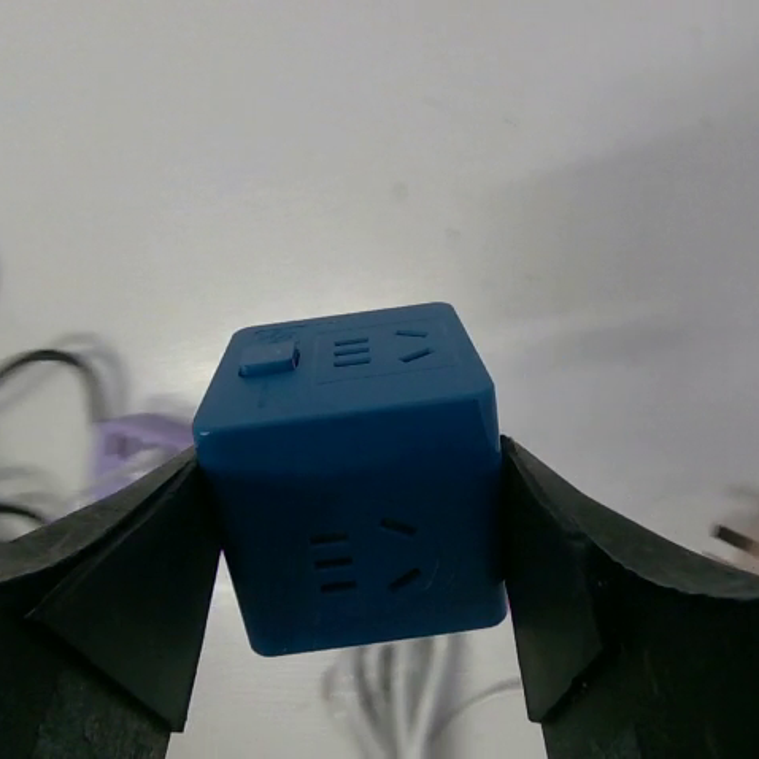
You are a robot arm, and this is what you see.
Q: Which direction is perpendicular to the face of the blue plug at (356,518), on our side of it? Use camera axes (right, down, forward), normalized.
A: (0.02, 0.38, -0.92)
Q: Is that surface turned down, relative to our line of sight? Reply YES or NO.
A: YES
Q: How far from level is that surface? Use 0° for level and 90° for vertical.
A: 26°
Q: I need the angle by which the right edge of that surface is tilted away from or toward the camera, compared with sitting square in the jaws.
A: Away from the camera by 2°
